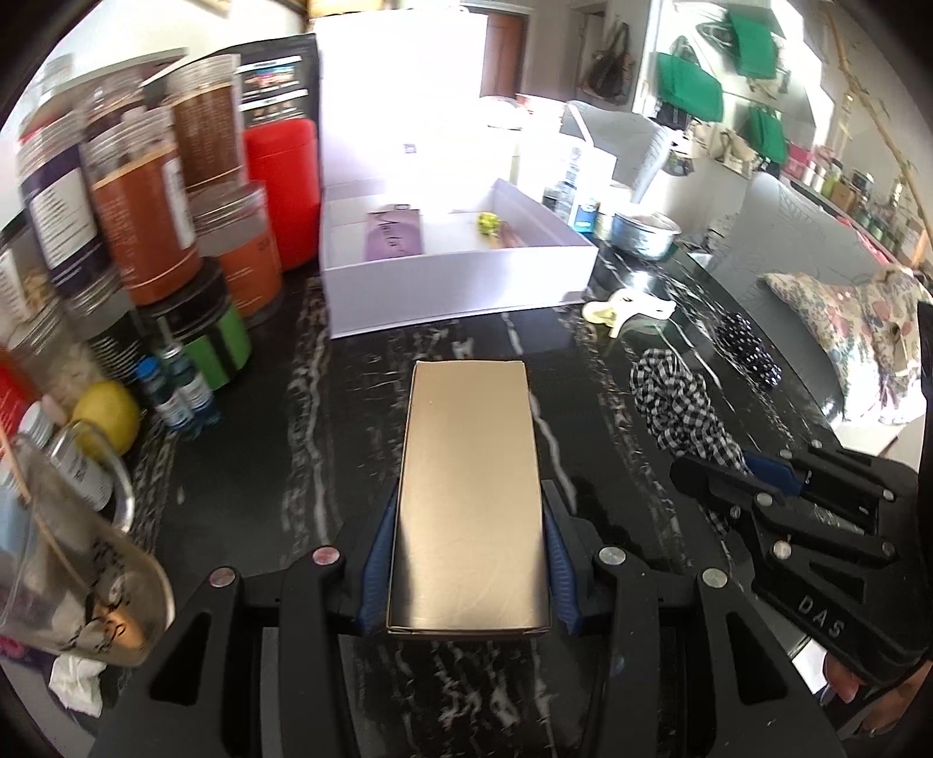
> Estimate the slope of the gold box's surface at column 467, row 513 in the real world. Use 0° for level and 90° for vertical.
5 deg
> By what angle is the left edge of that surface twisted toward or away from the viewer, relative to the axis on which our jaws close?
away by 1 deg
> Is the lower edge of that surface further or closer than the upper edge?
closer
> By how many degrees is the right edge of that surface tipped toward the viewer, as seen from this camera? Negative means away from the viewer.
0
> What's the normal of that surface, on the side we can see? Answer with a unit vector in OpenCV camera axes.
(-0.01, -0.68, -0.74)
